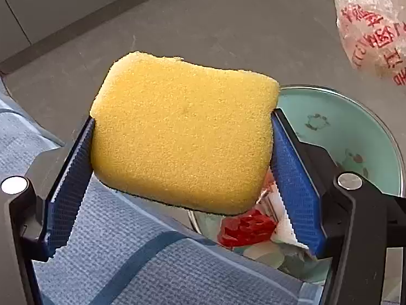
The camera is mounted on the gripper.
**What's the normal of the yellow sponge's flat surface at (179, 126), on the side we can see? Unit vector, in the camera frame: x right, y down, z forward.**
x=-0.01, y=-0.36, z=-0.93

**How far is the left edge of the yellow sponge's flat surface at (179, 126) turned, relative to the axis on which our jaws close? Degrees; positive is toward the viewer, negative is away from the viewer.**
-5

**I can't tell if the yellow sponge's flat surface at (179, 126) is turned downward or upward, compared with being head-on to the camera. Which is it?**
up

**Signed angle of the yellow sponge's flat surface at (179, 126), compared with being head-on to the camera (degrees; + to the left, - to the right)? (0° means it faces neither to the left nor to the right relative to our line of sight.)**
4

